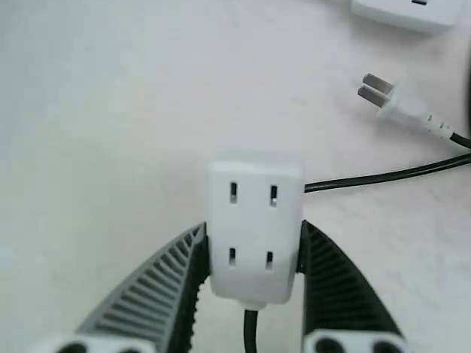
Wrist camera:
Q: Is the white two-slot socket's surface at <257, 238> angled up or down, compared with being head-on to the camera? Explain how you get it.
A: Normal (right, down, forward): (-0.17, 0.25, -0.95)
Result: Down
